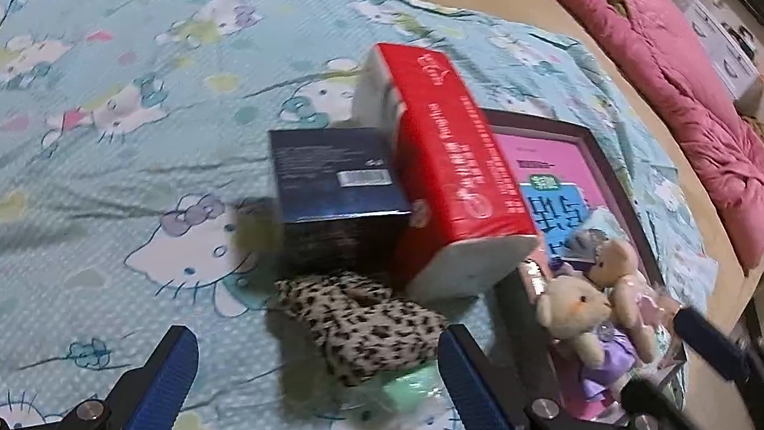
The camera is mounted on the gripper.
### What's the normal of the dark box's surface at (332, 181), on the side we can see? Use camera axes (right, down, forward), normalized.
(0.26, -0.57, -0.78)

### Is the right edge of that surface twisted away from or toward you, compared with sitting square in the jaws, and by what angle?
7 deg away from me.

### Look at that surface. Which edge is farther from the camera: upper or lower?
The upper edge.

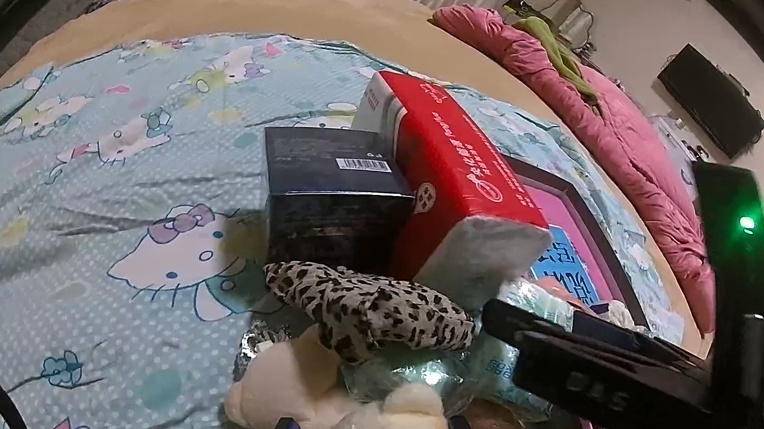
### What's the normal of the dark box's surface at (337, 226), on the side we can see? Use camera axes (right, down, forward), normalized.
(0.29, 0.61, -0.74)

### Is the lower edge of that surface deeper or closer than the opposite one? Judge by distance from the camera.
Deeper.

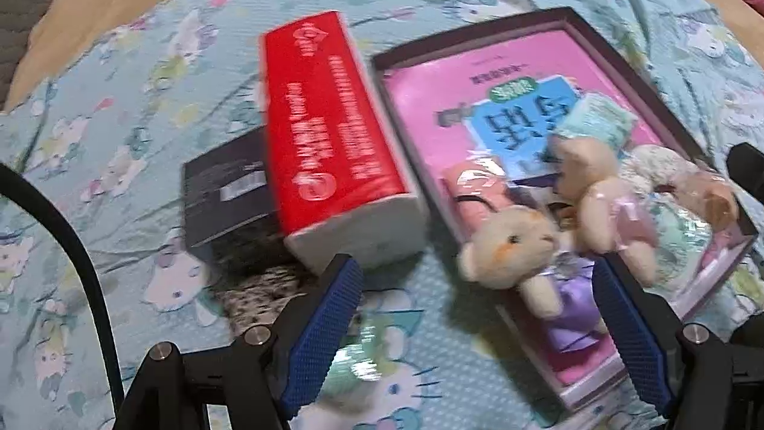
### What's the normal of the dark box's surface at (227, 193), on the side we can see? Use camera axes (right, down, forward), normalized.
(-0.20, -0.42, -0.88)

